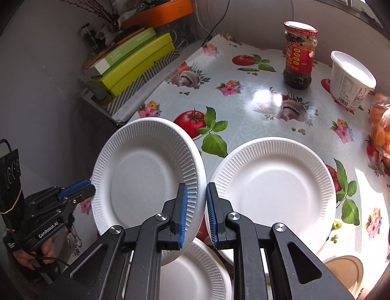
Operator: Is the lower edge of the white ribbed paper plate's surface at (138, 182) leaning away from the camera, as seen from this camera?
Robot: Nope.
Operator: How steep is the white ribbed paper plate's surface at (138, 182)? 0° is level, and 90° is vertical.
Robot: 12°.
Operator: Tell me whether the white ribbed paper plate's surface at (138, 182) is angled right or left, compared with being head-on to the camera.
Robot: Left.
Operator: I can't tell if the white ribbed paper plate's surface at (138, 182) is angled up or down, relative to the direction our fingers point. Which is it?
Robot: Up.
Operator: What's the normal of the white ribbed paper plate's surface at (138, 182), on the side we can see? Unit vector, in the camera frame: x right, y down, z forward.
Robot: x=-0.35, y=-0.30, z=-0.89
